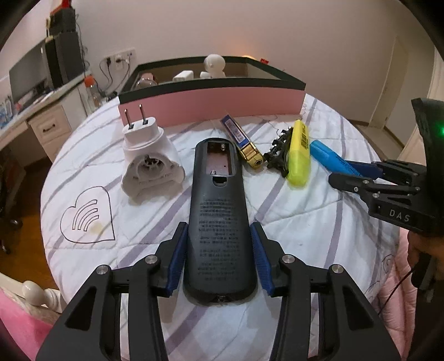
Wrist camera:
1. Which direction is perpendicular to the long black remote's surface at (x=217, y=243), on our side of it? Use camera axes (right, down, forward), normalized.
(0.06, -0.70, -0.71)
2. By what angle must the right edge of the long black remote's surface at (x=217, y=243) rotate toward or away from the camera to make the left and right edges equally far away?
Turn it toward the camera by 2°.
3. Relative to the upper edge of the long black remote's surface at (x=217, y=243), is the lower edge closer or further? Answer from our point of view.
Closer.
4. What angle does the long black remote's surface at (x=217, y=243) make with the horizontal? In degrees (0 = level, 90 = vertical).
4°.
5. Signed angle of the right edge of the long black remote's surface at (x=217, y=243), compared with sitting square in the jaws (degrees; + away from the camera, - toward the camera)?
2
